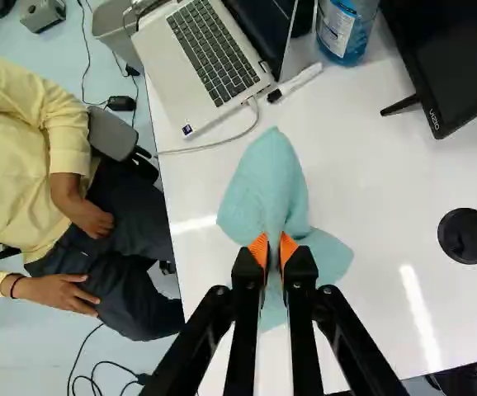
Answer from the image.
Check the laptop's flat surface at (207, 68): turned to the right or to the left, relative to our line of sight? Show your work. Normal (right, down, forward): [-0.30, -0.17, -0.94]
Result: Left
